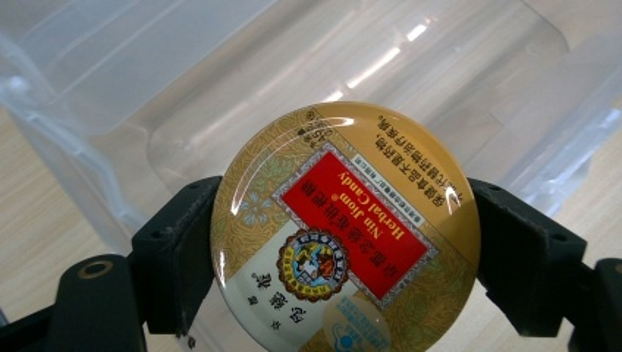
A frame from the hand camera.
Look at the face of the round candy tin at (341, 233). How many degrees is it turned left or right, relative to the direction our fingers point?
1° right
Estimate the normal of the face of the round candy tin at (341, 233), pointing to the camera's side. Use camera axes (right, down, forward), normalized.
[0.01, -0.07, -1.00]
